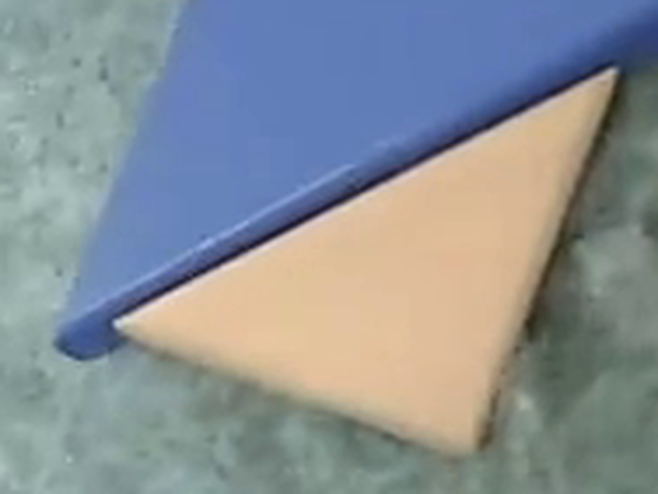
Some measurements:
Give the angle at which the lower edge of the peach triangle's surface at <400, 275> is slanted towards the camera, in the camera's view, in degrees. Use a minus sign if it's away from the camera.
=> 14
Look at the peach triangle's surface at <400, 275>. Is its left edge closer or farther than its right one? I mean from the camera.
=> Farther
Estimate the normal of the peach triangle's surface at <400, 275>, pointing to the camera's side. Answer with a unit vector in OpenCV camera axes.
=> (-0.26, -0.25, -0.93)
